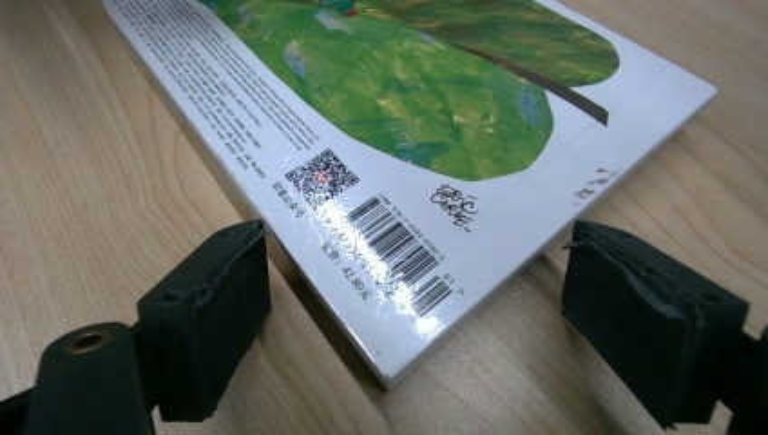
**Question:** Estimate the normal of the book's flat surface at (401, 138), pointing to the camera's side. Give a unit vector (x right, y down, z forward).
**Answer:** (-0.02, -0.45, -0.89)

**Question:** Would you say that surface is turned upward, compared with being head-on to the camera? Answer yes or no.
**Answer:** Yes.

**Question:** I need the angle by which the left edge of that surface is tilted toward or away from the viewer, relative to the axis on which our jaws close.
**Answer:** Away from the viewer by 2°.

